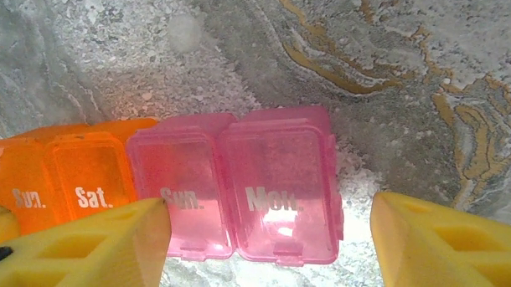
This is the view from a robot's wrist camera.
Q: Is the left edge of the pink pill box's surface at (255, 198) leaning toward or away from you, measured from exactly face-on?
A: away
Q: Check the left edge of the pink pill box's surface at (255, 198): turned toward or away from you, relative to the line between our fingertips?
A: away
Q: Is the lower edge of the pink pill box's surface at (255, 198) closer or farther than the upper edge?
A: farther
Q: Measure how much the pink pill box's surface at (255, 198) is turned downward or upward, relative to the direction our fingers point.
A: 15° up
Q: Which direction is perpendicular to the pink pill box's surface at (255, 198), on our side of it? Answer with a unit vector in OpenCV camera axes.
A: (-0.29, 0.34, -0.89)
